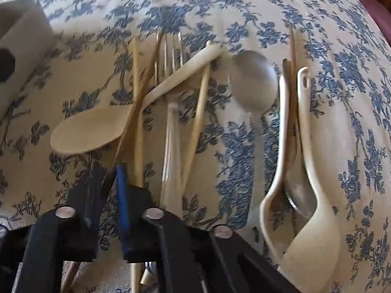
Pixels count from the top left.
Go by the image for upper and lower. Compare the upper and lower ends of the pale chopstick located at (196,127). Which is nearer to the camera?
the lower end
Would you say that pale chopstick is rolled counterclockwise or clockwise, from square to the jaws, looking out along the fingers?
clockwise
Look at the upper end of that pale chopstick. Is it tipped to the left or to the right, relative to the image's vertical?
to the right
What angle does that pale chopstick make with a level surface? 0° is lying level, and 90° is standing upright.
2 degrees
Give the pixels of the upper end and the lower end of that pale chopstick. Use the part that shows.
(207,62) and (181,191)
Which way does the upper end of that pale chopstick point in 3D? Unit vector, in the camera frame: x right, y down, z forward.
(0.20, -0.89, 0.41)
